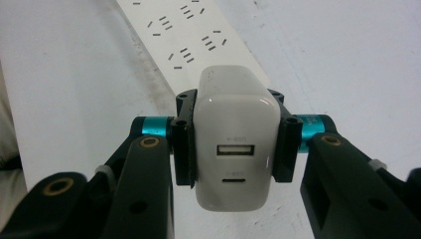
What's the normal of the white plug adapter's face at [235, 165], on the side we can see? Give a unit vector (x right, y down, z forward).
(0.04, 0.45, -0.89)

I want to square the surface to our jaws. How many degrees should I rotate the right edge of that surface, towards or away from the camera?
Turn it towards the camera by 2°

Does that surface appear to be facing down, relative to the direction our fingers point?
Yes

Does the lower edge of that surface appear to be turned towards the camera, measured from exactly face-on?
No

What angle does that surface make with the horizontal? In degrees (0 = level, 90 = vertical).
39°

